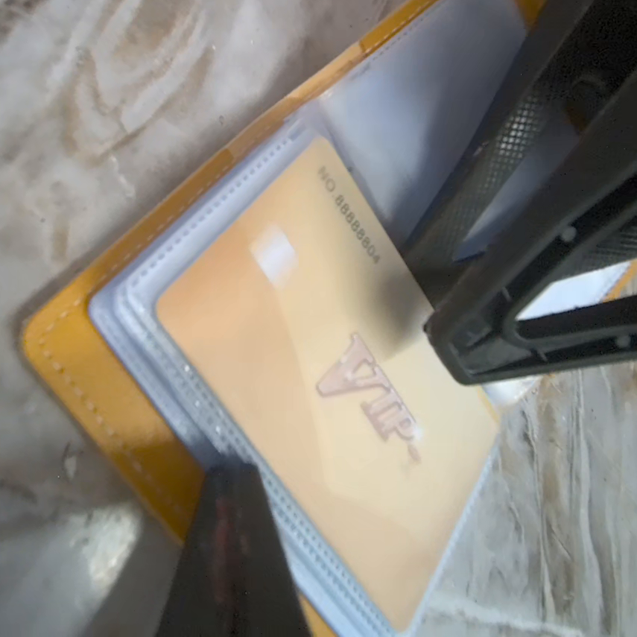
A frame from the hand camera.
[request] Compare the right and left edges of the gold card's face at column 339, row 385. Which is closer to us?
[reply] The left edge.
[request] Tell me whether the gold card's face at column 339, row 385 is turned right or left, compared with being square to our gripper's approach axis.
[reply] Right.
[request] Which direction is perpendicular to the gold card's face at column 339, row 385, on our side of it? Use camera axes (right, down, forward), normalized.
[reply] [0.62, 0.06, -0.78]
